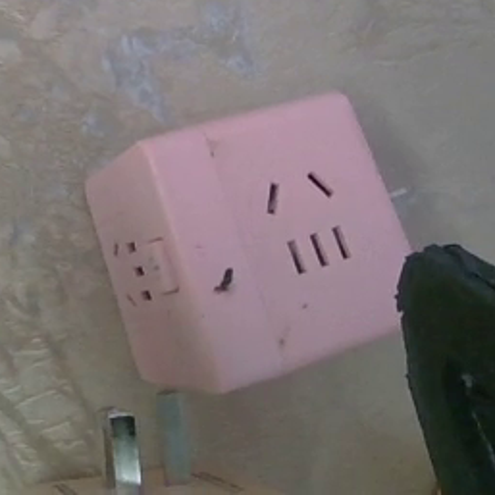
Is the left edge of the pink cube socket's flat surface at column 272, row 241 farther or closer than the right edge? Closer.
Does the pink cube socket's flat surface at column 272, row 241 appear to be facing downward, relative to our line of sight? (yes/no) No.
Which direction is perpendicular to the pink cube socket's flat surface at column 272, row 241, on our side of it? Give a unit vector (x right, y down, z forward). [0.42, -0.13, -0.90]
